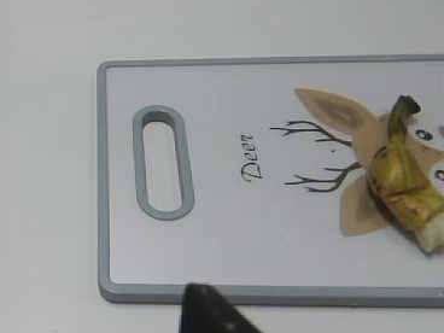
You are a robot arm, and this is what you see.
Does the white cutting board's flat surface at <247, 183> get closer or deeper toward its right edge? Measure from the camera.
Deeper.
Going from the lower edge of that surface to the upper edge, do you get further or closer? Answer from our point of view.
Further.
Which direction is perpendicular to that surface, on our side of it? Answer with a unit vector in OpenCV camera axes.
(0.14, -0.64, -0.76)
